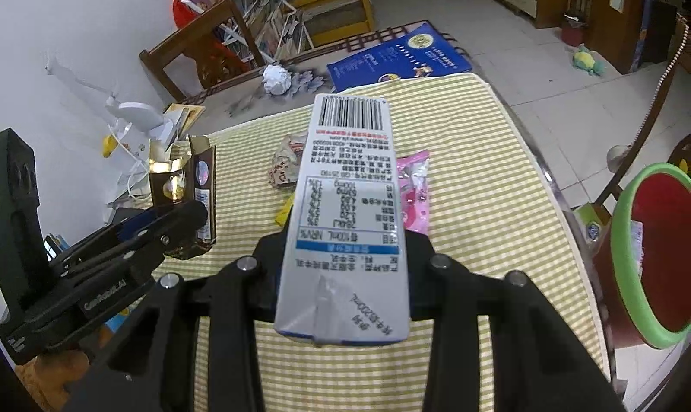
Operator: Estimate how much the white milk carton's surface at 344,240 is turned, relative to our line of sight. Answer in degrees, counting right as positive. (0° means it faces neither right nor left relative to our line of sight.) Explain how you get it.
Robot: Normal (right, down, forward): (0.02, -0.50, -0.87)
Result: 1
